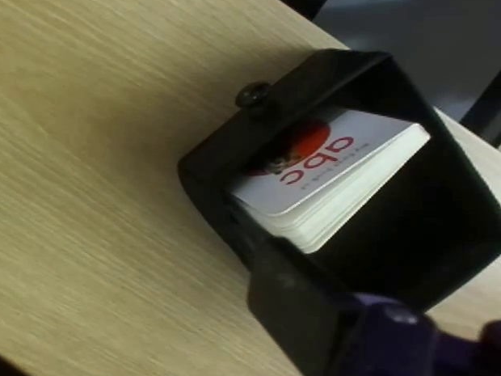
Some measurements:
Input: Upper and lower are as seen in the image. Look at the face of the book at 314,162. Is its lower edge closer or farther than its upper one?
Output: closer
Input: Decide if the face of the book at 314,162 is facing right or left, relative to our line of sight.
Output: left
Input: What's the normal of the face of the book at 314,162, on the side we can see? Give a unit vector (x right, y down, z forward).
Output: x=-0.45, y=-0.75, z=-0.49
